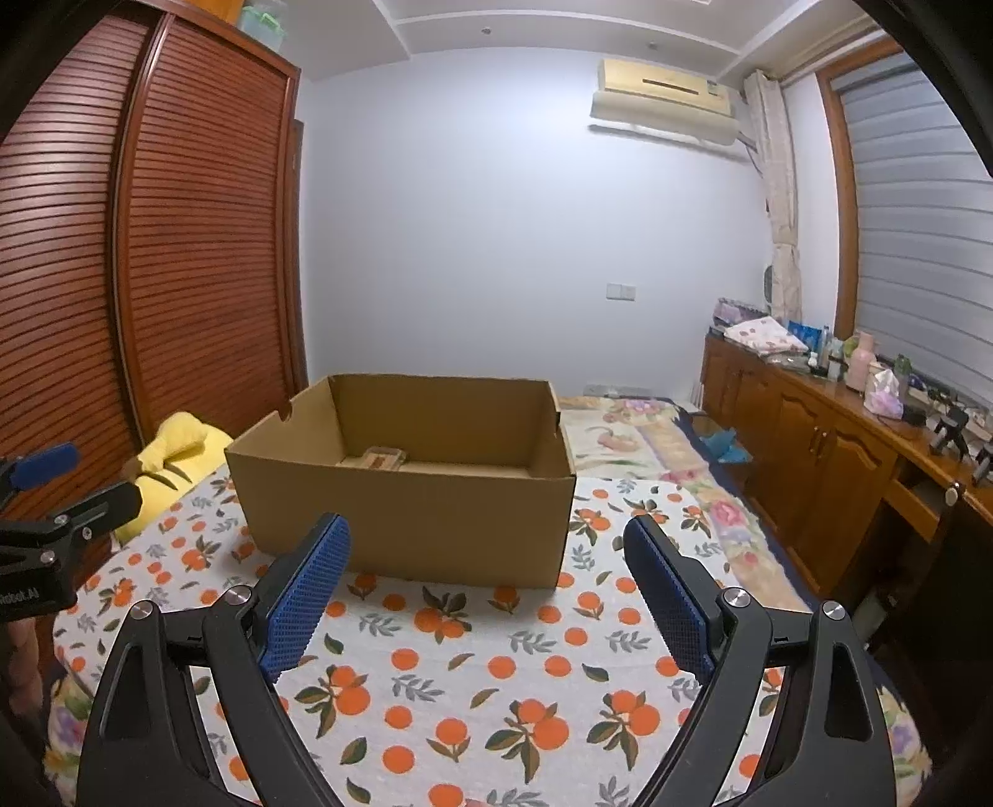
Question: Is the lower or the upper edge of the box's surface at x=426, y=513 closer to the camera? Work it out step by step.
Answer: Normal (right, down, forward): (-0.04, 0.39, -0.92)
Result: Upper.

